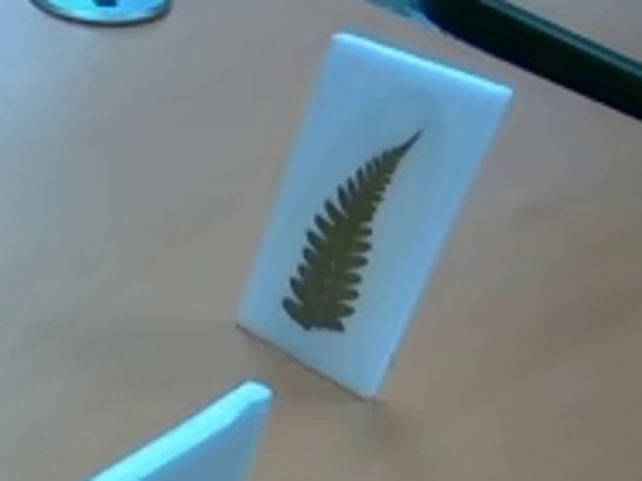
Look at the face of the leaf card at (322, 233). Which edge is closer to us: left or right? The right edge.
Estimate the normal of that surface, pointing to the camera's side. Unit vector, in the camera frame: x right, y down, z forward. [-0.43, 0.04, -0.90]
